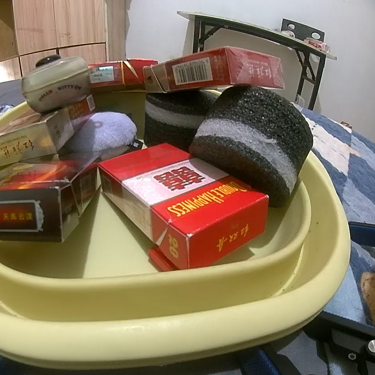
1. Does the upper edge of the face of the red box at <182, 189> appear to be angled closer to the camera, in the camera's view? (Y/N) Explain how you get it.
Normal (right, down, forward): [0.05, -0.85, -0.53]
Result: N
